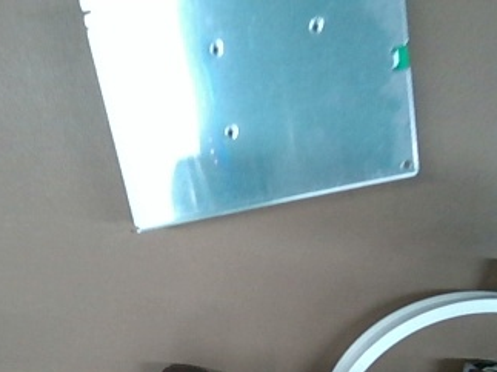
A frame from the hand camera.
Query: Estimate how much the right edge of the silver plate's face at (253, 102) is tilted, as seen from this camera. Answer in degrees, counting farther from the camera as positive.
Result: 2
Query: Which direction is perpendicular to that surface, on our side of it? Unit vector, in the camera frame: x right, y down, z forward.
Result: x=0.03, y=0.08, z=-1.00
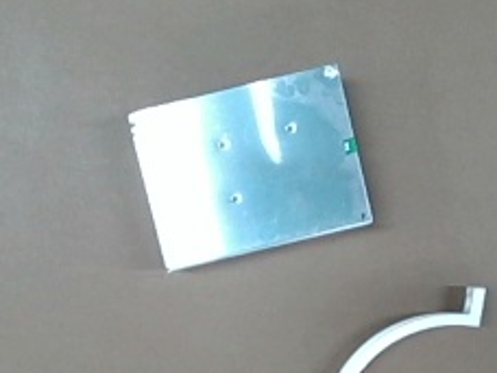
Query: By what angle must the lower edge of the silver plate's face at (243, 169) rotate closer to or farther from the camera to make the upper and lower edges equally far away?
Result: turn it farther from the camera by 3°
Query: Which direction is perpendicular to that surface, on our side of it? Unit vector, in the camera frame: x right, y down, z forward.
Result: x=-0.01, y=-0.03, z=-1.00
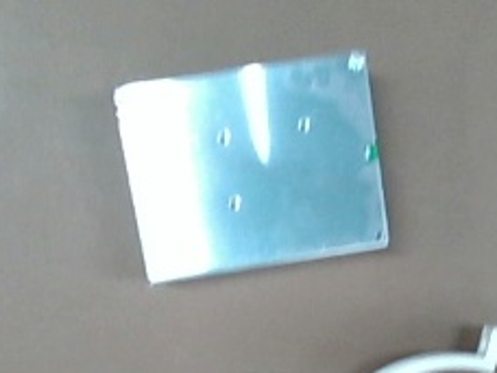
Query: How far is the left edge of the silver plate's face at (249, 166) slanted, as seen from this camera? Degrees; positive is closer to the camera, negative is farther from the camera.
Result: 1
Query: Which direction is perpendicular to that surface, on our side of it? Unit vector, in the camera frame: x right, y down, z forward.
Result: x=0.01, y=-0.04, z=-1.00
